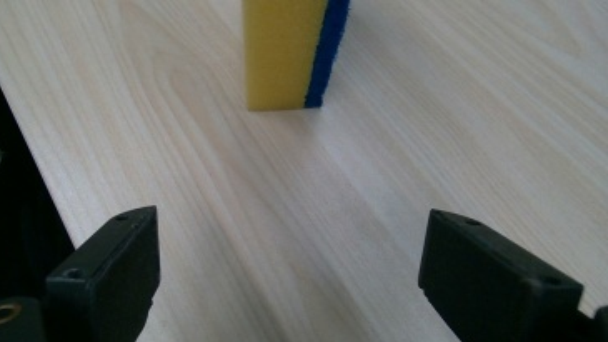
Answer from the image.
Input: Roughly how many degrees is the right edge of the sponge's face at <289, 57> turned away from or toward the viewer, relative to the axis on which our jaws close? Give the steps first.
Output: Normal (right, down, forward): [0.09, 0.91, -0.41]
Line between the fingertips: [0.99, 0.01, 0.14]
Result: 2° away
